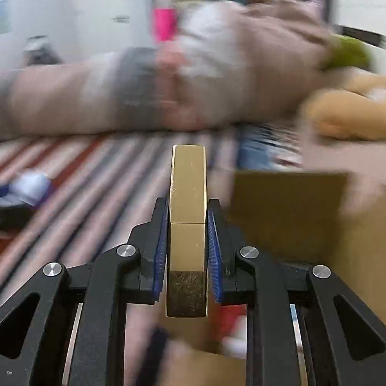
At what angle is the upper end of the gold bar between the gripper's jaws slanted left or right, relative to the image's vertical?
2° right
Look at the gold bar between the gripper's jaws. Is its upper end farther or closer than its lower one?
farther
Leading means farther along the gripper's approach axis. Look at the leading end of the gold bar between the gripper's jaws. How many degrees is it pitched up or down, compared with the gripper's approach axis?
41° up
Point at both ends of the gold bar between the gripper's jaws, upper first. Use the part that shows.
[190, 145] and [183, 317]
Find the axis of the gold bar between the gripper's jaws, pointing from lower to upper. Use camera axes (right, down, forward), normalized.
x=0.03, y=-0.92, z=0.39
